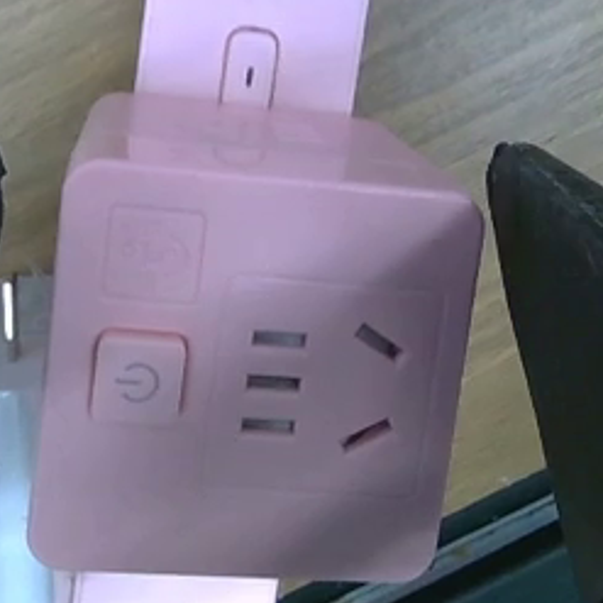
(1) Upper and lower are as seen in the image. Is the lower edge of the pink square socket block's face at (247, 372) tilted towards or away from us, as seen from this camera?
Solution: Away from us
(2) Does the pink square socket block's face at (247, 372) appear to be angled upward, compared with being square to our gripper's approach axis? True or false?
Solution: True
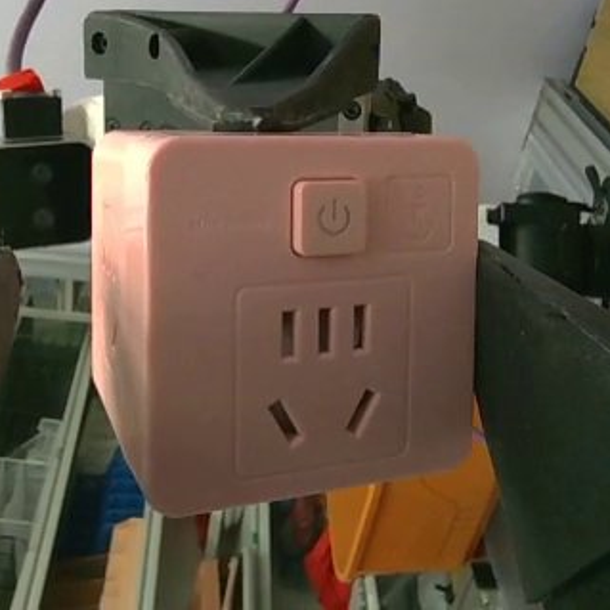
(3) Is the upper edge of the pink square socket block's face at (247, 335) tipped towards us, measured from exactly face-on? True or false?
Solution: True
